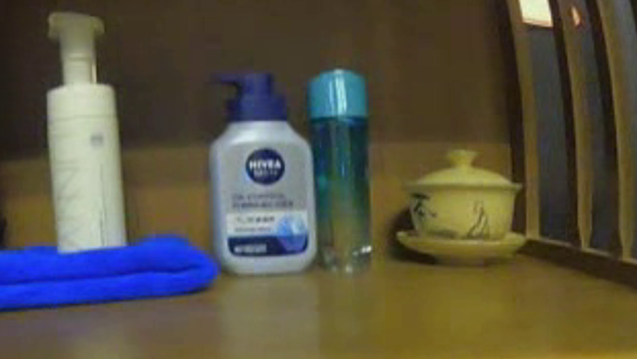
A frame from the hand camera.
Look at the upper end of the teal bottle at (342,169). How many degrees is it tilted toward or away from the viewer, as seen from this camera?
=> 3 degrees toward.
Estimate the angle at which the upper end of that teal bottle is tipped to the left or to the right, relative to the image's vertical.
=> 4 degrees left.
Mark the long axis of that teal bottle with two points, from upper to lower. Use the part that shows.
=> (334,70) and (347,269)
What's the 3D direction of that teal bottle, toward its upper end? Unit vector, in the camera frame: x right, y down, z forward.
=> [-0.04, -1.00, -0.06]
